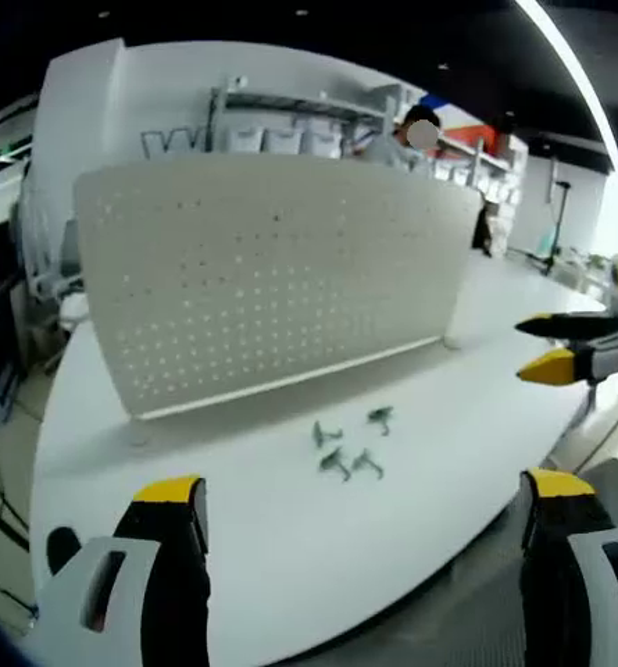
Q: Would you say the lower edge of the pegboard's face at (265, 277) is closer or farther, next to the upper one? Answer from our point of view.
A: Farther
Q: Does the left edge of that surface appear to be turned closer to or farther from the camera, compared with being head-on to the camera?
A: Closer
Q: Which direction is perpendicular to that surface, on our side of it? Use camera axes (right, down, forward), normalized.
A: (0.43, 0.46, -0.78)
